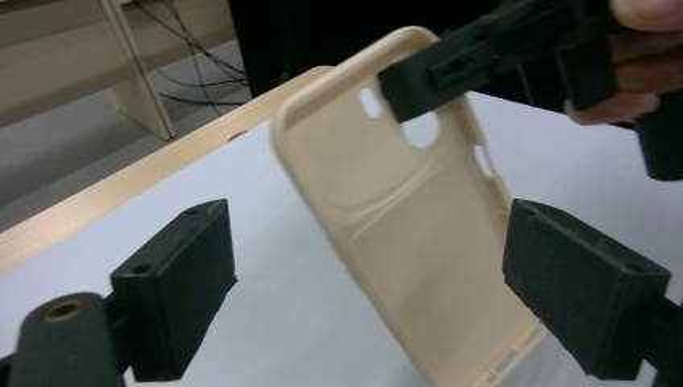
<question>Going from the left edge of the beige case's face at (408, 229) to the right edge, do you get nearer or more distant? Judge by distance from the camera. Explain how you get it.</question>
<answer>Normal (right, down, forward): [0.37, 0.11, -0.92]
Result: More distant</answer>
